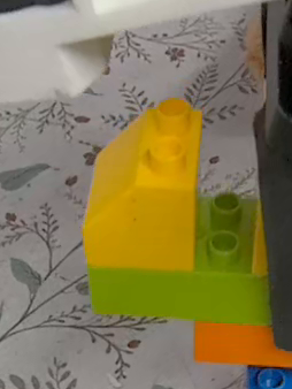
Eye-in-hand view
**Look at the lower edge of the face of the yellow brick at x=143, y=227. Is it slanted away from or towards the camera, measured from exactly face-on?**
Away from the camera

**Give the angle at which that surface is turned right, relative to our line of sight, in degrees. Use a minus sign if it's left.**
-6

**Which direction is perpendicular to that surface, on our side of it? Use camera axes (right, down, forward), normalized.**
x=-0.08, y=0.49, z=-0.87

